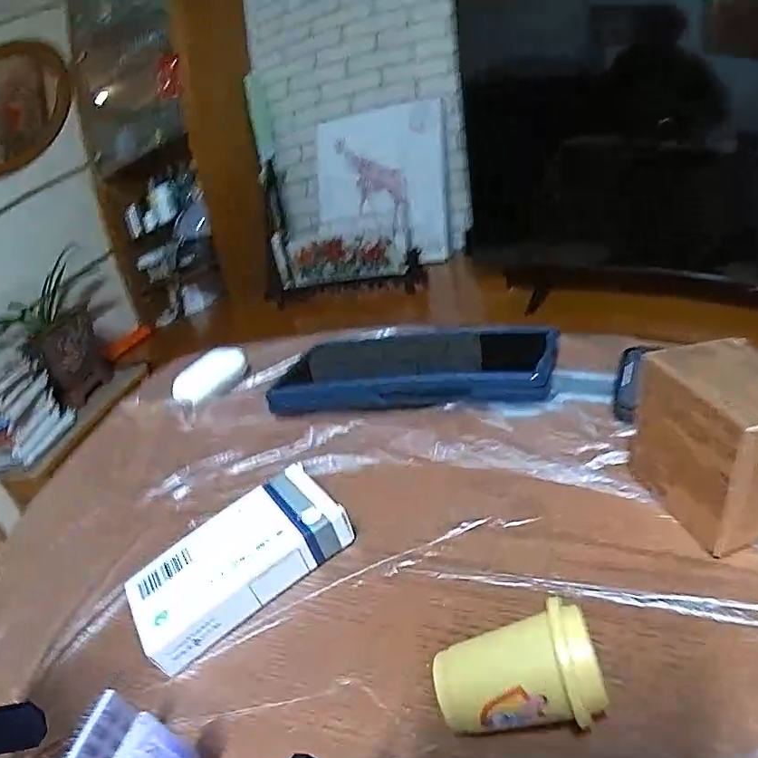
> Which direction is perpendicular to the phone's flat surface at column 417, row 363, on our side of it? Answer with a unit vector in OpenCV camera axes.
[-0.23, -0.88, -0.42]
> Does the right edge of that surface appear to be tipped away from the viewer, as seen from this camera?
No
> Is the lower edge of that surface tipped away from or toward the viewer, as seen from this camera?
Toward
